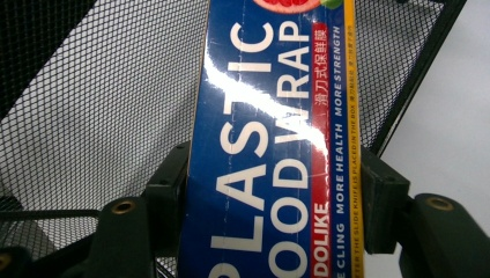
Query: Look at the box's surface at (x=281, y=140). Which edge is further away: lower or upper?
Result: Upper.
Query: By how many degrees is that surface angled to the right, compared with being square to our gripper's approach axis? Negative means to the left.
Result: -6
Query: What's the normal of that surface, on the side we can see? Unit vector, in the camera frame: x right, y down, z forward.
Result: [-0.09, -0.19, -0.98]
